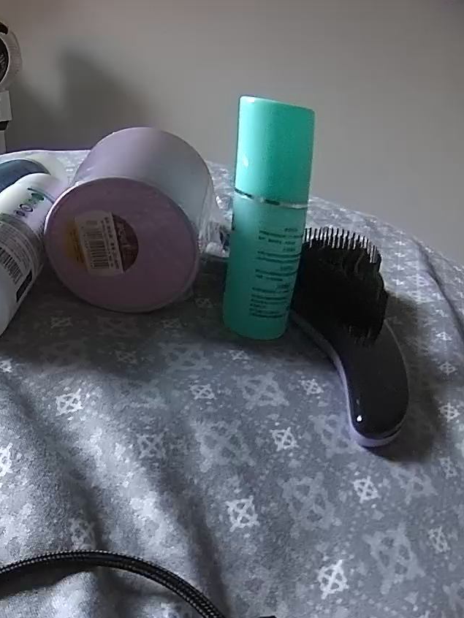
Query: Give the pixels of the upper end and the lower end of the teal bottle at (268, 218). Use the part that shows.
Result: (276, 100) and (250, 337)
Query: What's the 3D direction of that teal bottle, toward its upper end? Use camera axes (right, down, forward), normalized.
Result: x=0.16, y=-0.91, z=-0.38
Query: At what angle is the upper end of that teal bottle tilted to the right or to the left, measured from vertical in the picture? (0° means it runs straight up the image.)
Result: To the right by 6 degrees.
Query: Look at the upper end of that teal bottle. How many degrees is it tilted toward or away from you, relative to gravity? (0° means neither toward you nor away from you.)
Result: Away from me by 4 degrees.
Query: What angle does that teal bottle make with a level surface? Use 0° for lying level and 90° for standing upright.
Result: 84 degrees.
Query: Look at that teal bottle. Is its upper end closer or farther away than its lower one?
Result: Closer.
